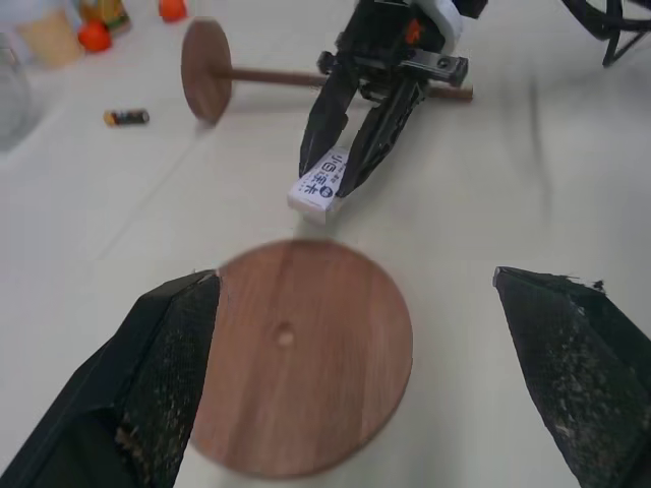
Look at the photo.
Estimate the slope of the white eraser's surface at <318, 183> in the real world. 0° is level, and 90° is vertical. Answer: 21 degrees
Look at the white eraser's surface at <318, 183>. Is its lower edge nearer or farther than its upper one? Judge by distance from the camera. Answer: Nearer
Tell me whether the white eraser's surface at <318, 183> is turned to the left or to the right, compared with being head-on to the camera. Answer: Left
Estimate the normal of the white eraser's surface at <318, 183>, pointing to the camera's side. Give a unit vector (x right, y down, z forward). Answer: (-0.12, -0.34, -0.93)
